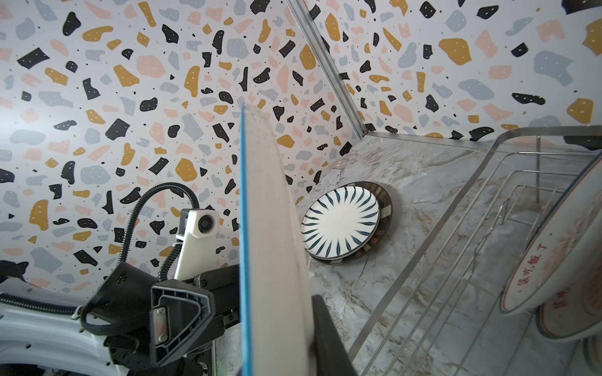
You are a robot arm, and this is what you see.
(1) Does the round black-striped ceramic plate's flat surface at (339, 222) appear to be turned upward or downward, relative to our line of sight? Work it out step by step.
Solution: Normal (right, down, forward): (-0.47, -0.70, -0.54)
Result: Up
